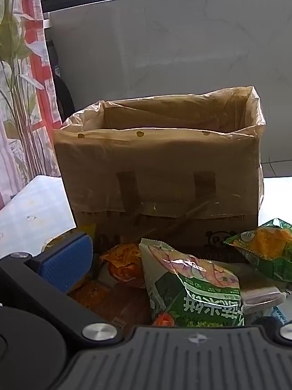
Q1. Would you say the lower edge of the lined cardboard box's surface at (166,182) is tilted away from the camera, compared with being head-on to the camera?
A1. Yes

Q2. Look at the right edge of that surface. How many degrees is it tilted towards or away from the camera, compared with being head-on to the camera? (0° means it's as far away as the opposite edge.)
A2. 15° towards

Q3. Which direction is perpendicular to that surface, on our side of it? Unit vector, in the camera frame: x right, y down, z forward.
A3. (-0.28, 0.51, -0.81)

